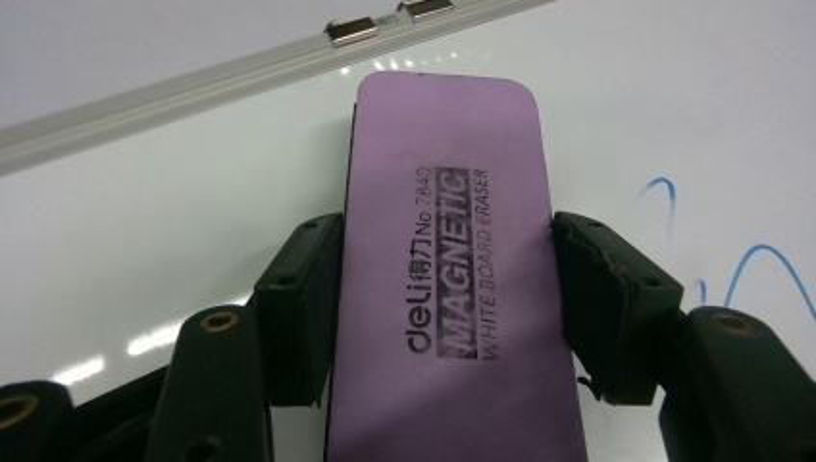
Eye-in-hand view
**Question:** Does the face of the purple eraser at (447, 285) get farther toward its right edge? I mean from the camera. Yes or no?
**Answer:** yes

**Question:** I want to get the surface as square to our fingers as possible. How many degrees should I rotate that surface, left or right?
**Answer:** turn it 6 deg left

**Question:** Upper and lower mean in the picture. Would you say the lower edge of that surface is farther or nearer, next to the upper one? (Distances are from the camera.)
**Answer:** nearer

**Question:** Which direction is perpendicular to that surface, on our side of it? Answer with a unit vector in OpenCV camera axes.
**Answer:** (0.08, -0.37, -0.92)

